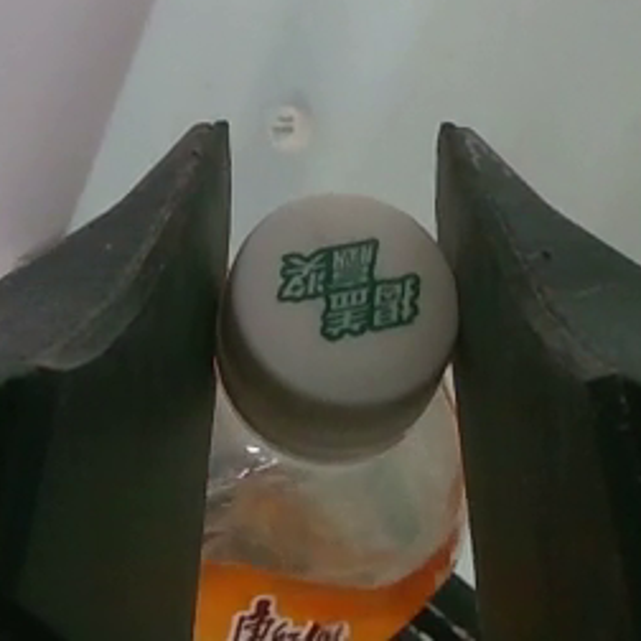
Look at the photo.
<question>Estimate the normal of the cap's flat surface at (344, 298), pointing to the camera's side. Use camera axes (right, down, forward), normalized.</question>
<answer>x=0.00, y=-0.45, z=-0.89</answer>
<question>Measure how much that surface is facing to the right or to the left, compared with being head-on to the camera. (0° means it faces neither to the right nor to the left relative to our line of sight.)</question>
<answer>to the right by 1 deg</answer>
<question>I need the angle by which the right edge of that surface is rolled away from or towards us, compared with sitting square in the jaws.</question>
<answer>away from us by 2 deg</answer>
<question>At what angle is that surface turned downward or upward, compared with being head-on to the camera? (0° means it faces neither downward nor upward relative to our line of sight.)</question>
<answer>upward by 28 deg</answer>
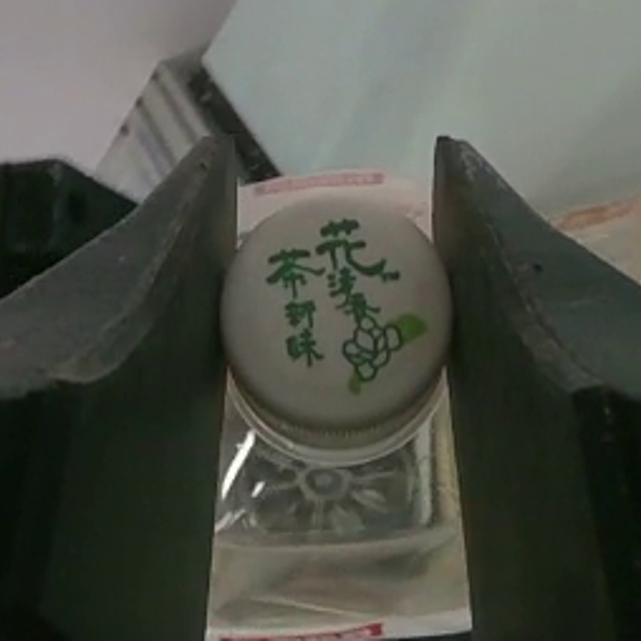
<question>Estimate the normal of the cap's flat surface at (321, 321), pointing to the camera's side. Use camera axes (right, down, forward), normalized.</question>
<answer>x=-0.18, y=-0.19, z=-0.96</answer>
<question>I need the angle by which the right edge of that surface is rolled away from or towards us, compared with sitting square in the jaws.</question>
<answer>towards us by 9 deg</answer>
